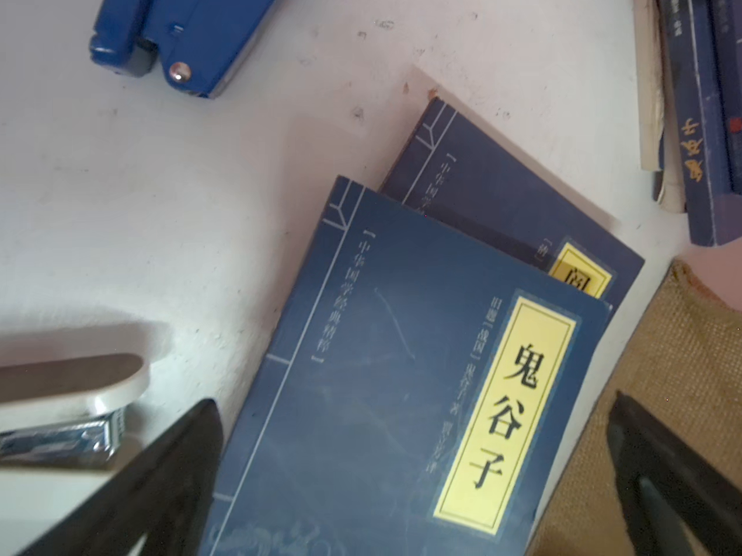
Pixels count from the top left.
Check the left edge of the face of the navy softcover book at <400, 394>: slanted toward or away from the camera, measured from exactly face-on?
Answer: Toward.
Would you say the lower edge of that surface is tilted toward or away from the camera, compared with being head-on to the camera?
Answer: Away.
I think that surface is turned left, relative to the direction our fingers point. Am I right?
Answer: No.
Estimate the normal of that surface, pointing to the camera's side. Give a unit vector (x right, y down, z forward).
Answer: (0.14, 0.27, -0.95)
